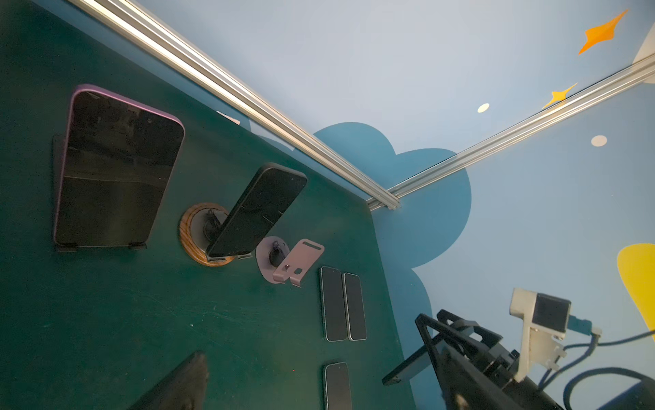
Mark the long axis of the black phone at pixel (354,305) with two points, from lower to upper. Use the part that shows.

(358,340) and (350,272)

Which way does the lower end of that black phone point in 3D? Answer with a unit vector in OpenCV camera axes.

(0.09, 0.86, -0.51)

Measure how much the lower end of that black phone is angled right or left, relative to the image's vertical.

right by 7°

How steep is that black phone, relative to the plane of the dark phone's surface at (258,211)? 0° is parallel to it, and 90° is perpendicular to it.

64°

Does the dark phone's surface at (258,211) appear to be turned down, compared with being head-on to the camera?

yes

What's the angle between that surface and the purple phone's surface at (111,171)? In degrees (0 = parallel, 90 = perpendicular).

6°

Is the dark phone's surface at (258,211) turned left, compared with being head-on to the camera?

no

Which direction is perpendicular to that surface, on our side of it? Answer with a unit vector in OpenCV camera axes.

(0.51, 0.73, -0.46)

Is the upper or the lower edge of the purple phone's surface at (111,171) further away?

the lower edge

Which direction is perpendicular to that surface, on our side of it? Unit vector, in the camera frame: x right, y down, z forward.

(0.55, 0.65, -0.52)

